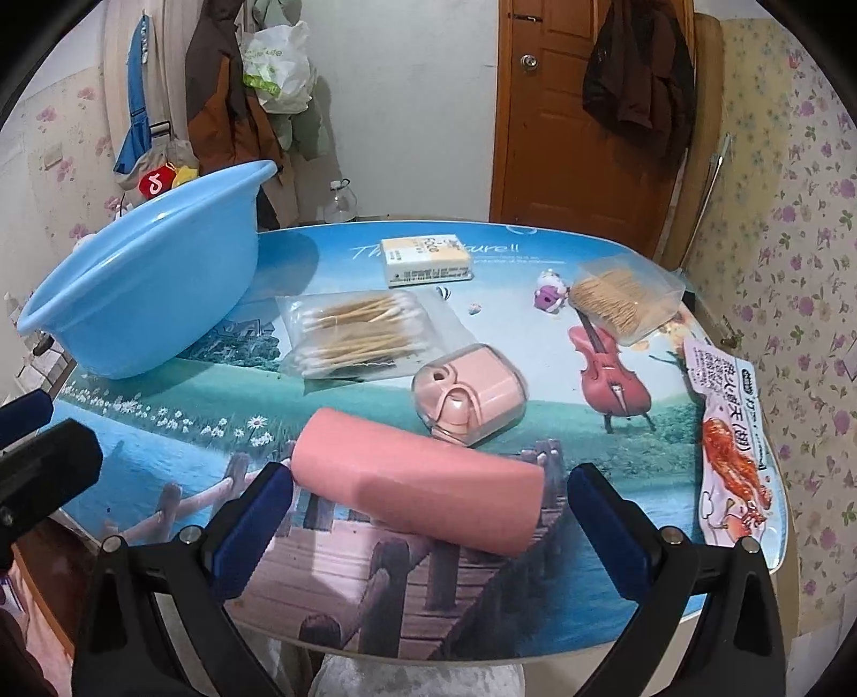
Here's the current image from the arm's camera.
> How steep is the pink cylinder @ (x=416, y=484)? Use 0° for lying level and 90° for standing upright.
2 degrees
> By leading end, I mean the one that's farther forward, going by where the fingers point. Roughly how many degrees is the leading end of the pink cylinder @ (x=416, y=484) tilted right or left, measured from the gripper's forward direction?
74 degrees left
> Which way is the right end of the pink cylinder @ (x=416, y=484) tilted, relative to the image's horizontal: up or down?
Down
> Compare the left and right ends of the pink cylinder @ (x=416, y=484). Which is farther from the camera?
Left
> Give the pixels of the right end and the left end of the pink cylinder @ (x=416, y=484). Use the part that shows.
(x=538, y=519) and (x=298, y=438)
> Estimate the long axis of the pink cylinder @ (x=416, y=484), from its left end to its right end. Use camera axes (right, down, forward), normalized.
(0.94, 0.24, -0.24)
